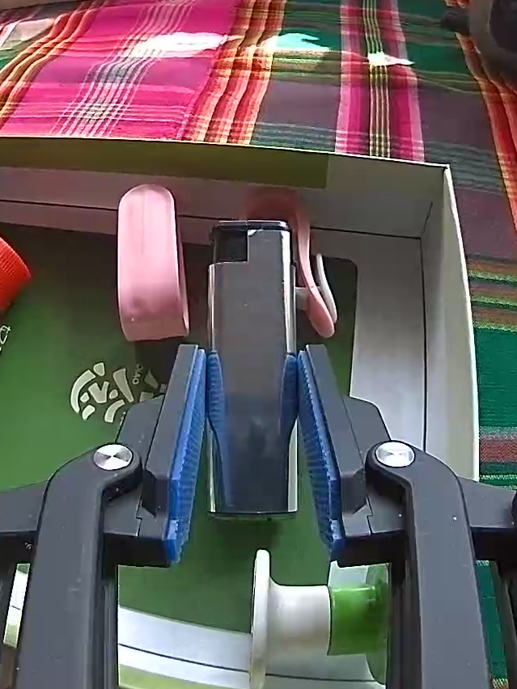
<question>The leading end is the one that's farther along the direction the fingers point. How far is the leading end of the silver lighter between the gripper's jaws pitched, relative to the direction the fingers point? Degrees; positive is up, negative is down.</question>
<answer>53</answer>
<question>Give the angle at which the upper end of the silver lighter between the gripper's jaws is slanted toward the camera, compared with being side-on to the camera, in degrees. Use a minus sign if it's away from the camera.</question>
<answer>-7</answer>
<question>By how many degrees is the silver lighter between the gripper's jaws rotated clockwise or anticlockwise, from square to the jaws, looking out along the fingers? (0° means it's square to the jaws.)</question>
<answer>0°.</answer>
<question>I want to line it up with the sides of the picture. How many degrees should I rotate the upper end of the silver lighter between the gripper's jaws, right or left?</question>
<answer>0°.</answer>
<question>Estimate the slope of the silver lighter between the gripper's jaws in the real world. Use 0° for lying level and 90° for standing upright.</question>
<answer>19°.</answer>
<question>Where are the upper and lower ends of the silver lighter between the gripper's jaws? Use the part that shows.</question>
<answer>column 250, row 219 and column 250, row 517</answer>
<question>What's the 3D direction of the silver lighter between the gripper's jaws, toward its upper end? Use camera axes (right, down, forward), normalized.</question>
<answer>x=0.00, y=-0.99, z=0.16</answer>
